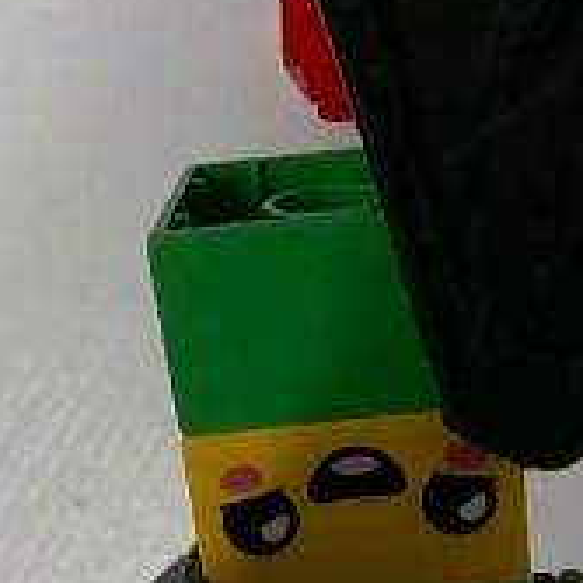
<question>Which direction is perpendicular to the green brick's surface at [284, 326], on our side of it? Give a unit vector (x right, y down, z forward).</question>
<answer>[-0.05, 0.27, -0.96]</answer>
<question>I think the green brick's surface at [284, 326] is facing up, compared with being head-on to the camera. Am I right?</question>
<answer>No.</answer>
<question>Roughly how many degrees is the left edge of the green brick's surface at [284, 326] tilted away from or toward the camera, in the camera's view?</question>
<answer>Away from the camera by 3 degrees.</answer>
